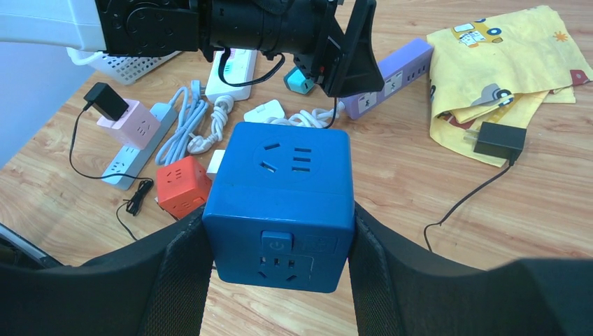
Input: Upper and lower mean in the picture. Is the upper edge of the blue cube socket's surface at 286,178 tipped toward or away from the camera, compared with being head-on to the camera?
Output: Away
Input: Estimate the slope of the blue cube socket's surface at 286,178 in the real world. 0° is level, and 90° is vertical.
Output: 19°
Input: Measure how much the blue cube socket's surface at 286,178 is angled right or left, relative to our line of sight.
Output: Right by 2°
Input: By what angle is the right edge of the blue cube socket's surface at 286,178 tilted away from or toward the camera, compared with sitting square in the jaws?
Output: Away by 3°
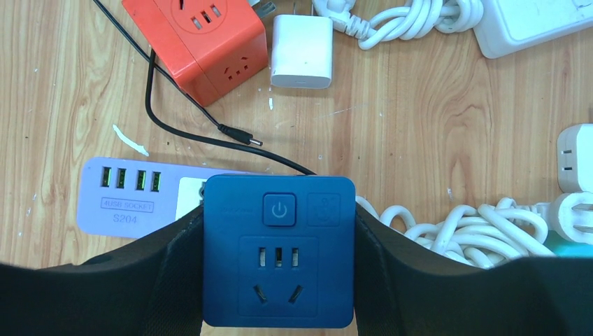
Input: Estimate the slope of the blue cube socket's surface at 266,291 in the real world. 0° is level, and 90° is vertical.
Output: 4°
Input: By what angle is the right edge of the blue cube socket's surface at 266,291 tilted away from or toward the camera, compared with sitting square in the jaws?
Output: 0°
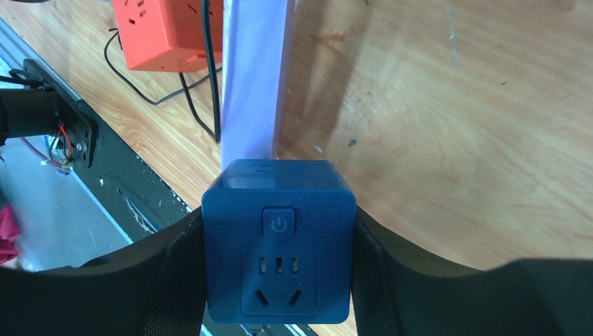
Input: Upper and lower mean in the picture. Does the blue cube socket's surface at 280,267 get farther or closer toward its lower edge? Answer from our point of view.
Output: Farther
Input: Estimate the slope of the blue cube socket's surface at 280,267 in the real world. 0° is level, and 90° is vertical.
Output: 33°
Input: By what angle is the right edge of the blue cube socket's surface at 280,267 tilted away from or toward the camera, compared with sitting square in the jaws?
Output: 0°
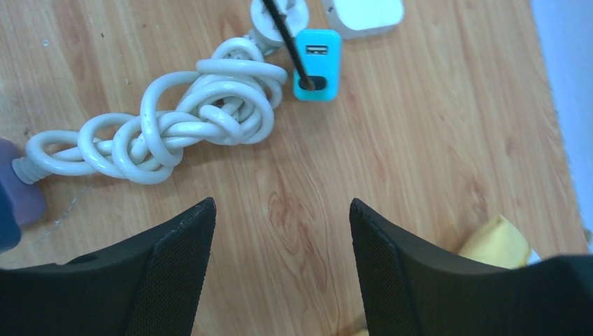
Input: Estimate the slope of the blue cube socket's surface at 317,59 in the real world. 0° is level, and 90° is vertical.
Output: 38°
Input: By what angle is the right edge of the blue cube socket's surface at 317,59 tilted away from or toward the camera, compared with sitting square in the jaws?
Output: Toward by 2°
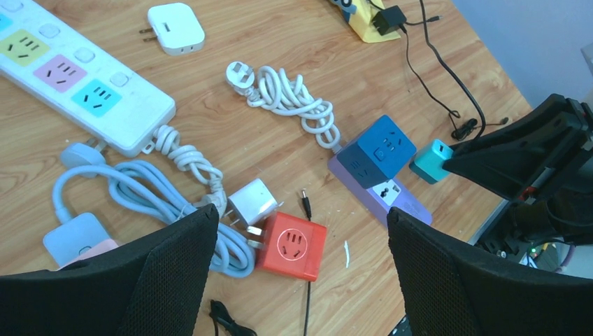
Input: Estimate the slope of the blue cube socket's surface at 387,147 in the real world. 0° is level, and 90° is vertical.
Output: 4°
